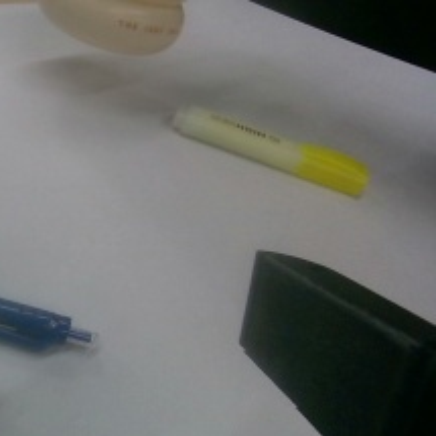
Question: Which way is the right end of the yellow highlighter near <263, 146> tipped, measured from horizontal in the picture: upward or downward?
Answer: Down.

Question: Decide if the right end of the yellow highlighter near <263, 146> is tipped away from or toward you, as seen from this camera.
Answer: Away.

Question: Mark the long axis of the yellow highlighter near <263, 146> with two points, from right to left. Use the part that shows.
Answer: <366, 183> and <175, 115>

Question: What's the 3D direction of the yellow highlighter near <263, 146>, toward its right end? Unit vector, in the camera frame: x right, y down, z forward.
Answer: (0.90, 0.40, 0.15)

